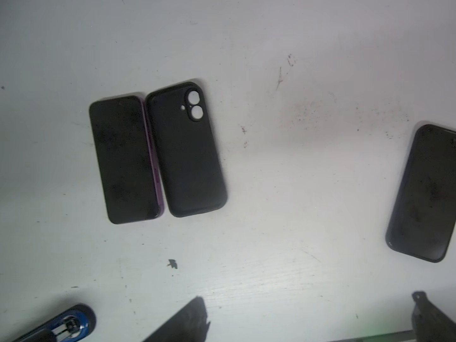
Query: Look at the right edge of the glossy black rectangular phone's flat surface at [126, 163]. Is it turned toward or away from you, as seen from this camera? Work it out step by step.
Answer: Normal (right, down, forward): [-0.37, -0.02, -0.93]
Result: toward me
